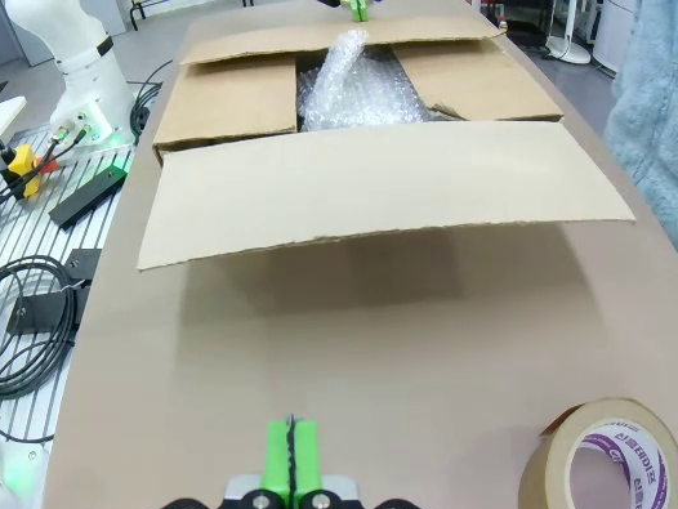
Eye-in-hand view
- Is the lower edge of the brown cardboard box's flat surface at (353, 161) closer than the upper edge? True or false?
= true
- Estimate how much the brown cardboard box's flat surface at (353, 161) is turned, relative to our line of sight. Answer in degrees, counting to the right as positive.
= -3
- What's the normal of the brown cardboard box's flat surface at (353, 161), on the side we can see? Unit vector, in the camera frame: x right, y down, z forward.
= [-0.05, -0.68, -0.73]
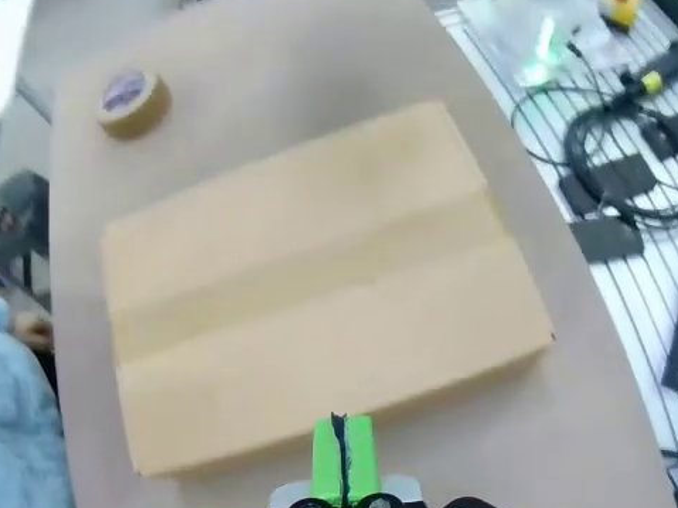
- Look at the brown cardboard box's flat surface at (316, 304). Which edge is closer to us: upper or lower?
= lower
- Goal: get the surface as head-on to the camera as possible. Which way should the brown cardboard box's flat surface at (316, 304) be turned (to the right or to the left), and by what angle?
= turn it right by 13 degrees
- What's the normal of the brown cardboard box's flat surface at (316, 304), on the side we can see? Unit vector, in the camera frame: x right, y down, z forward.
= [-0.17, -0.41, -0.89]
